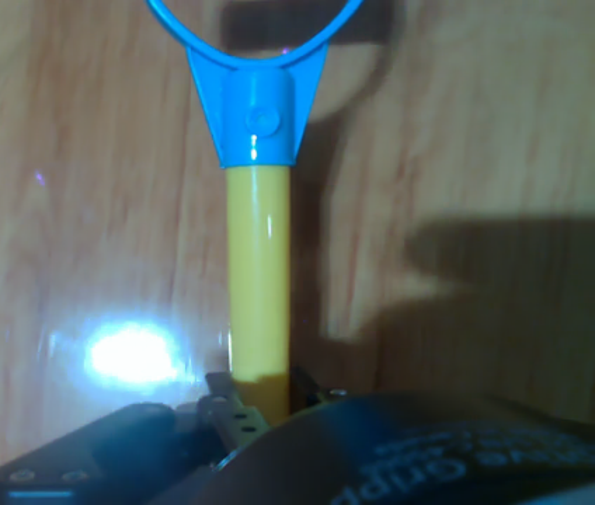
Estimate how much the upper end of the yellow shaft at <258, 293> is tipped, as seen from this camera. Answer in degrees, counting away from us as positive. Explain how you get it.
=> Ends: upper <255, 166>; lower <262, 424>
Axis, lower to upper (right, down, forward): (-0.03, -1.00, -0.02)
Result: -5
